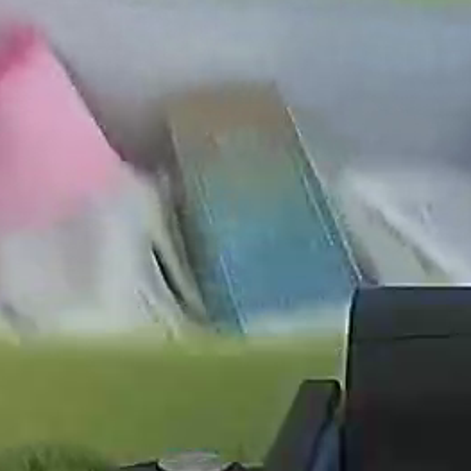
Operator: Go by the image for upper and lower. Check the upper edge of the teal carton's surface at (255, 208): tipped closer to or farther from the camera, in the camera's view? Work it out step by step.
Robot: Normal (right, down, forward): x=0.05, y=-0.73, z=-0.68
Result: farther from the camera
